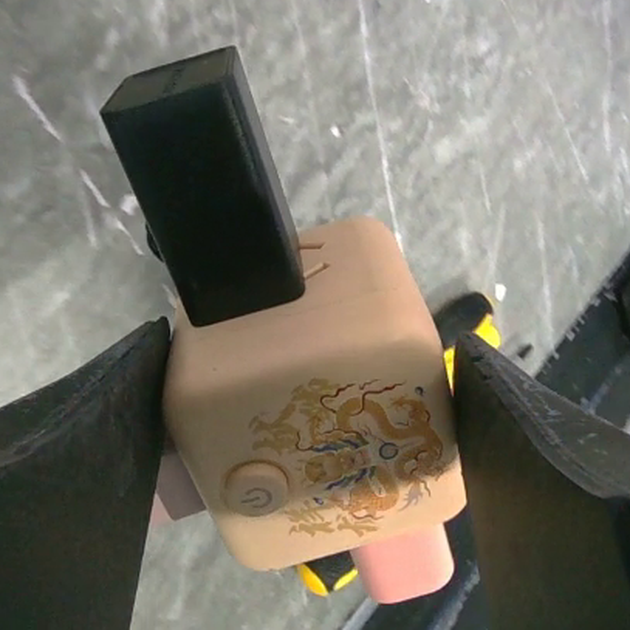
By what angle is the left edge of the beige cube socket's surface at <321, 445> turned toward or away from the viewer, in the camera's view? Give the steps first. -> Normal (right, down, forward): (0.04, 0.48, -0.88)
Result: Toward by 4°.
